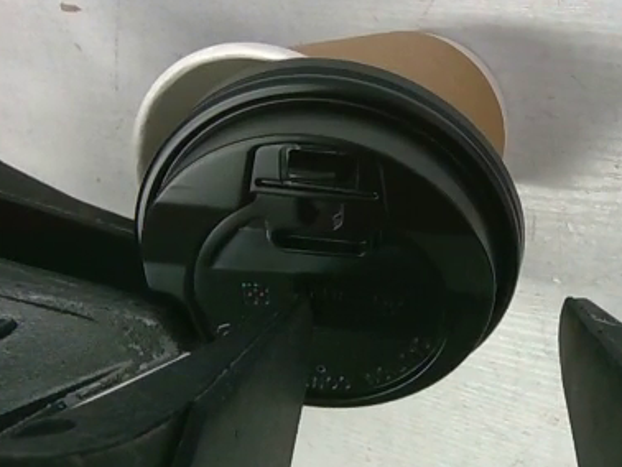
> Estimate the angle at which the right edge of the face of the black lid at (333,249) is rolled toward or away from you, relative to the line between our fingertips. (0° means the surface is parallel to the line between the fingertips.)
toward me by 3 degrees
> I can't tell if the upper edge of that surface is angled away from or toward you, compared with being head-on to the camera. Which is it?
toward me
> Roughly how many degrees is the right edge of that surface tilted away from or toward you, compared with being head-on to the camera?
toward me by 13 degrees
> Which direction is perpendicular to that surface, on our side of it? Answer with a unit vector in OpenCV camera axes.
(-0.21, 0.56, -0.80)
